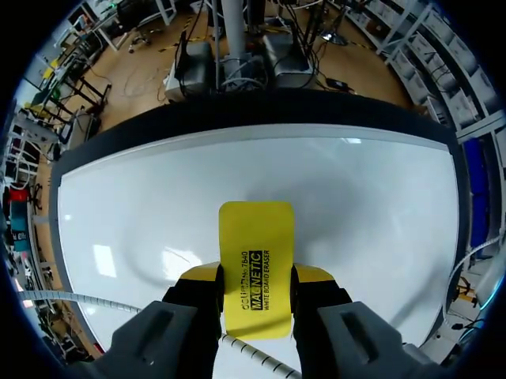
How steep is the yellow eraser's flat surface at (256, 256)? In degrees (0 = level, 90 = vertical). 7 degrees
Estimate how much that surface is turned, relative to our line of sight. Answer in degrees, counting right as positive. 2
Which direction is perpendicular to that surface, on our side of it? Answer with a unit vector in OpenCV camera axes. x=0.02, y=-0.24, z=-0.97
